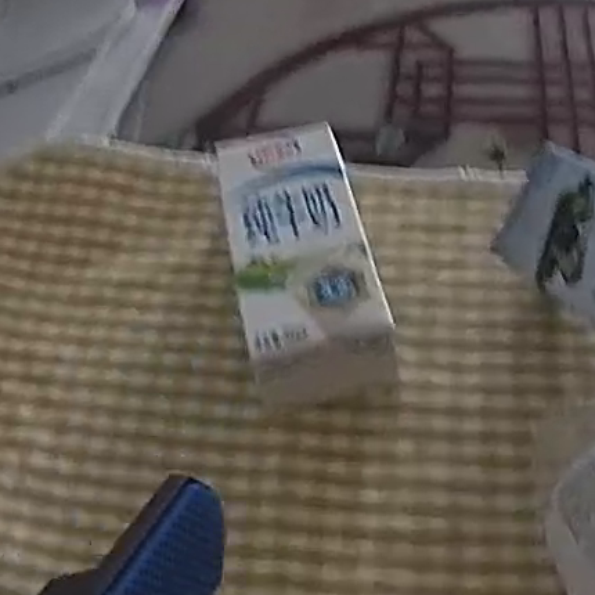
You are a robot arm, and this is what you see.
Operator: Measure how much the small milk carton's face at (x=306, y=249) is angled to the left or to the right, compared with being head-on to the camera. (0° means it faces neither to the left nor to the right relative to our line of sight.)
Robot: 7 degrees left
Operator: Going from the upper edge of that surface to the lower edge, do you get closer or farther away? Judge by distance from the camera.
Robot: Closer
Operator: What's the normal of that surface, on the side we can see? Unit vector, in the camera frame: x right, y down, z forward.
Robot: x=-0.11, y=-0.61, z=-0.78
